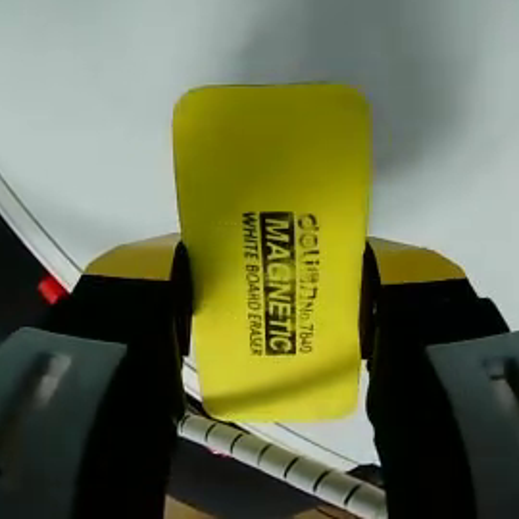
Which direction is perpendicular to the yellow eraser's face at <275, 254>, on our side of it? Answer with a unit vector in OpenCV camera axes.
x=-0.05, y=0.39, z=-0.92

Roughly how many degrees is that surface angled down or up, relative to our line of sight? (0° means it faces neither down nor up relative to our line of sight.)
down by 22 deg

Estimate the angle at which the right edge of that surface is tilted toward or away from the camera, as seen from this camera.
toward by 1 deg

